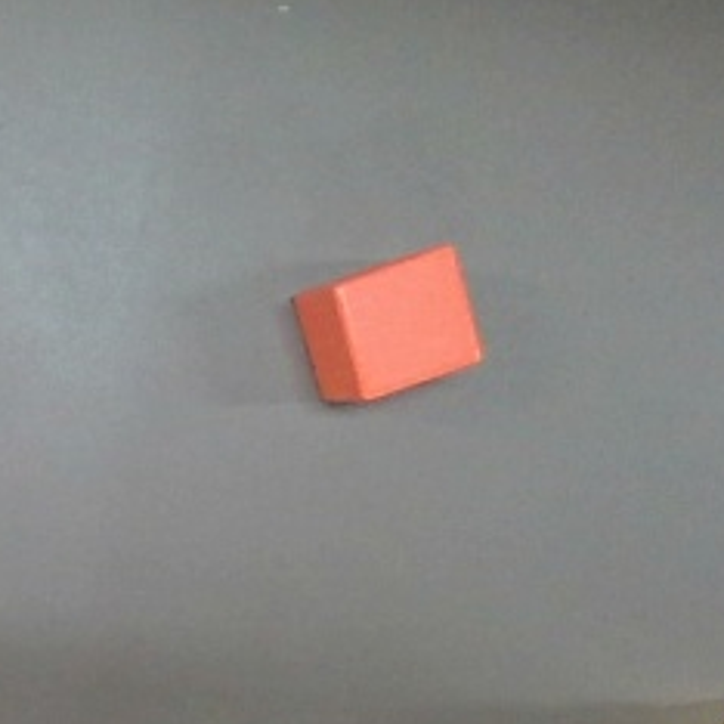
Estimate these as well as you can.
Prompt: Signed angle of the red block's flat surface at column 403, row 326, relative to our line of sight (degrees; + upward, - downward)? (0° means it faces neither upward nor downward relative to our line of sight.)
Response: 0

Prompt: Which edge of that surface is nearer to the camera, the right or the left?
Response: The left edge

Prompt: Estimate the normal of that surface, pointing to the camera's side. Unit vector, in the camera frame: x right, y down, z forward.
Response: (0.36, 0.02, -0.93)

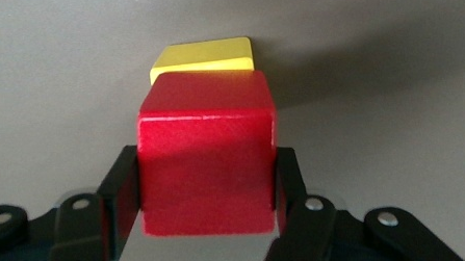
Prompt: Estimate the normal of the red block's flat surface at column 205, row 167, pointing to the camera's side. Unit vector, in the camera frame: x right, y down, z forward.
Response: (0.04, 0.37, -0.93)

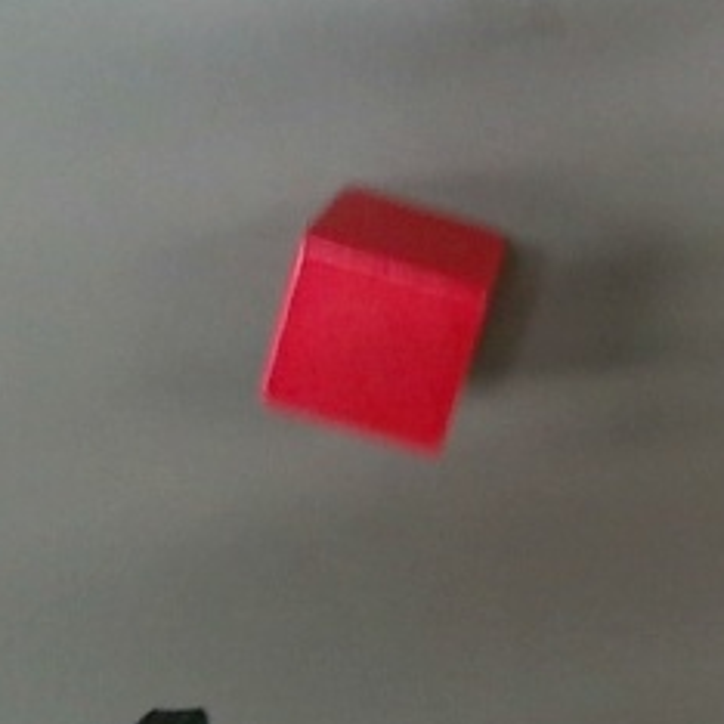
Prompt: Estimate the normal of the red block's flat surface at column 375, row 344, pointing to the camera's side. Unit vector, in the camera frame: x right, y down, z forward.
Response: (-0.15, 0.41, -0.90)

